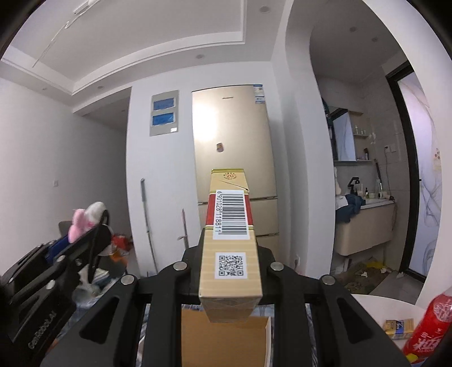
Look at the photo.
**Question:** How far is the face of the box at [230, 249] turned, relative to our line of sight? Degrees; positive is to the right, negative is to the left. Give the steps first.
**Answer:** Normal (right, down, forward): (-0.03, -0.80, -0.60)
Result: -1

